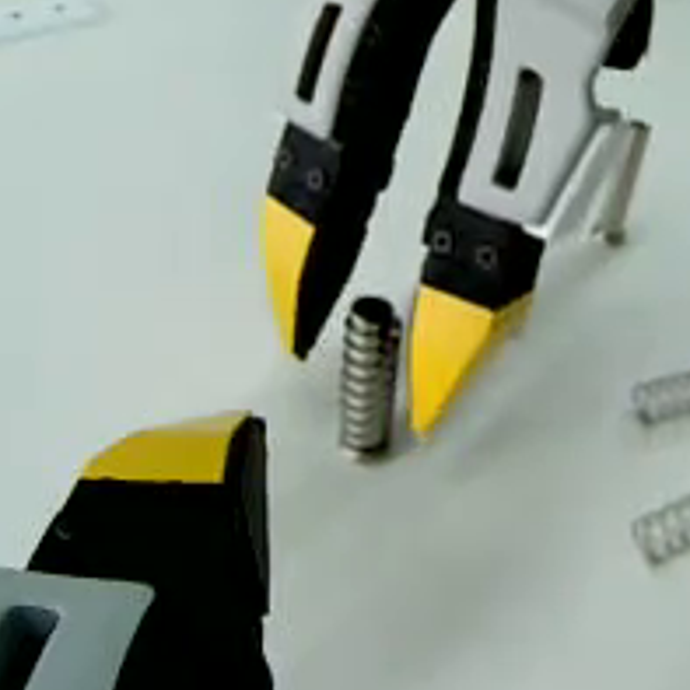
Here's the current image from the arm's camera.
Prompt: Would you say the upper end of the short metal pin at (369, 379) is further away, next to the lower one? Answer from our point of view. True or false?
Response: False

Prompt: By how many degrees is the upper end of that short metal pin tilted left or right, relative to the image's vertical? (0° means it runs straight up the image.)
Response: Right by 5 degrees

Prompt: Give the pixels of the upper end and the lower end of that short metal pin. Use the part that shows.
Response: (377, 298) and (363, 460)

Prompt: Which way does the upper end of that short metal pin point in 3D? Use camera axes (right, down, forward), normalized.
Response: x=0.06, y=-0.73, z=-0.68

